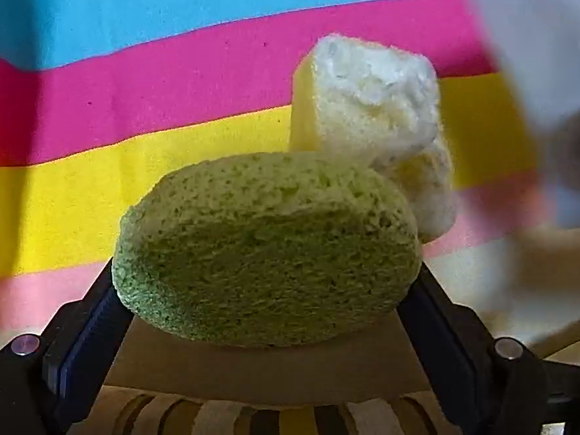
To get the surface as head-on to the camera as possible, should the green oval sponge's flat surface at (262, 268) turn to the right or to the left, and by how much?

Turn it 1 degree left.

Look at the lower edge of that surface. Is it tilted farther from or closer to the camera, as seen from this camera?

Farther.

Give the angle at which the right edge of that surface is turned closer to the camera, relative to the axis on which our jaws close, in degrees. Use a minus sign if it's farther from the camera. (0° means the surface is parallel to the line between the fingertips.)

-1

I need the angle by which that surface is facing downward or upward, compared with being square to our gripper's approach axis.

22 degrees down.

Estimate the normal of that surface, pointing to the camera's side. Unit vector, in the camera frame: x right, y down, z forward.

x=0.06, y=0.72, z=-0.69

